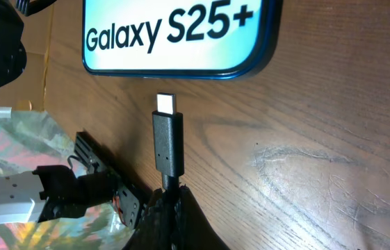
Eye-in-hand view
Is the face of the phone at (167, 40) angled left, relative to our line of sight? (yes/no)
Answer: Yes
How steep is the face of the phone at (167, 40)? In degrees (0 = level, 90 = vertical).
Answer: 6 degrees
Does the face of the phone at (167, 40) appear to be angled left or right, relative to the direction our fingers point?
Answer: Left
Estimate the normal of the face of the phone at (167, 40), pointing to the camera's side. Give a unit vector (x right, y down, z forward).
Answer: [-0.54, 0.08, -0.84]
